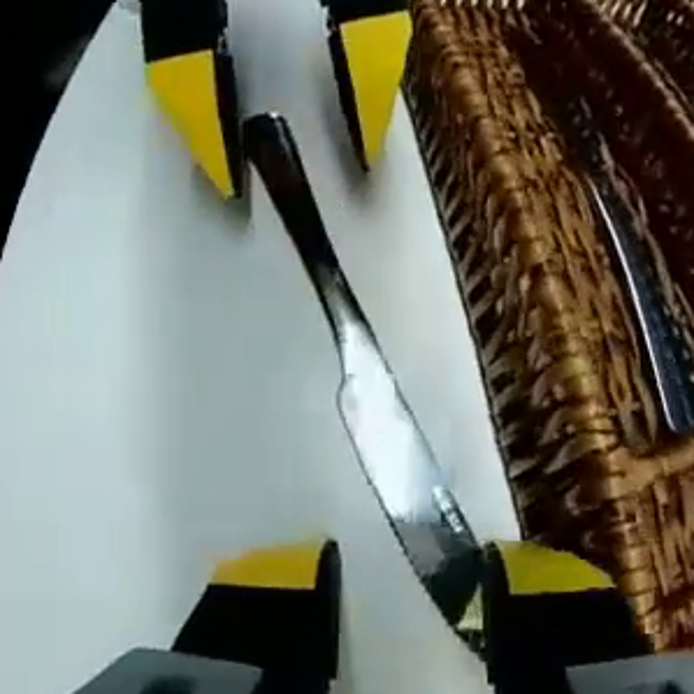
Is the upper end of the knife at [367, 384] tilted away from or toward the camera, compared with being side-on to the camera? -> Away
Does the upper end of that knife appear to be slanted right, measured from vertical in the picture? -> No
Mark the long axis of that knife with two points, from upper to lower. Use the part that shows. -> [260, 114] and [485, 647]
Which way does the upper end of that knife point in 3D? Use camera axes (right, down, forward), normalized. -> x=-0.35, y=-0.86, z=0.38
